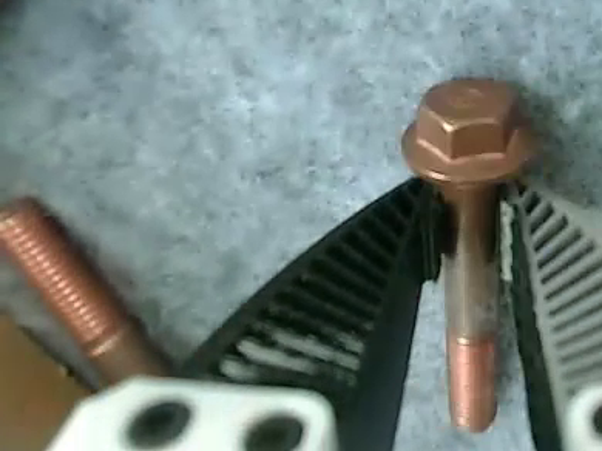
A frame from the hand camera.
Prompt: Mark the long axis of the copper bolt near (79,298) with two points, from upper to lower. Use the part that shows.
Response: (7,205) and (149,389)

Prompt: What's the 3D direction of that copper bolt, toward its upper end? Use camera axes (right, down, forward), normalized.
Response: (-0.49, -0.79, -0.36)

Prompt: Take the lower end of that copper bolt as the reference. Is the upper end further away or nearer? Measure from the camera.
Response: Nearer.

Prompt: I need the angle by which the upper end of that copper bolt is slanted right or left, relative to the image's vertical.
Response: Left by 38 degrees.

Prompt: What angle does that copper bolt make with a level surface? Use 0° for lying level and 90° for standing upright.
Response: 4 degrees.

